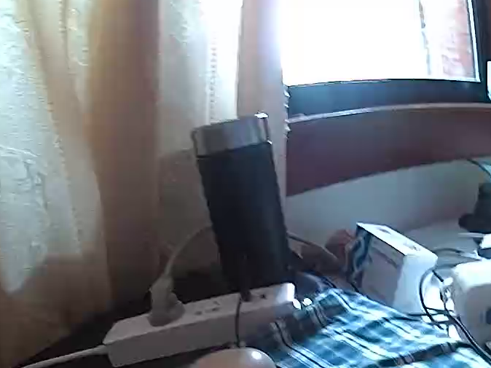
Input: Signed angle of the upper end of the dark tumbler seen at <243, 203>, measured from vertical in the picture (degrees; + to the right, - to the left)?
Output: -10
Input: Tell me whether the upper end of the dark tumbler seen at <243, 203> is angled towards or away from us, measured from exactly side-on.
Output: Towards
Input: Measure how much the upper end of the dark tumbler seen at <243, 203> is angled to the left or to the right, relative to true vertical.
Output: 2 degrees right
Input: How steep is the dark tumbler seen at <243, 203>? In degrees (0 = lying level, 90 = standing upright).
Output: 87 degrees
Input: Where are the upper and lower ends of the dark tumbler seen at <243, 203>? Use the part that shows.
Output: <228, 119> and <259, 289>
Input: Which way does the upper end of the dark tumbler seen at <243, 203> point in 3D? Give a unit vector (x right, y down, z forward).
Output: x=-0.18, y=-0.97, z=-0.14
